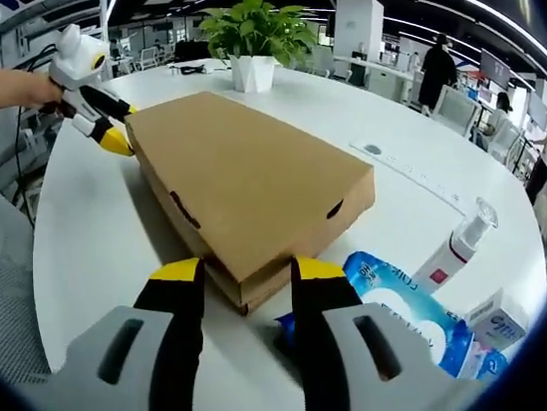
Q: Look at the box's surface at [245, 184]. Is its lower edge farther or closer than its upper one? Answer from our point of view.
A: Closer
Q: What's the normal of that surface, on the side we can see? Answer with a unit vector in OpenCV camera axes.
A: [0.07, -0.67, -0.74]
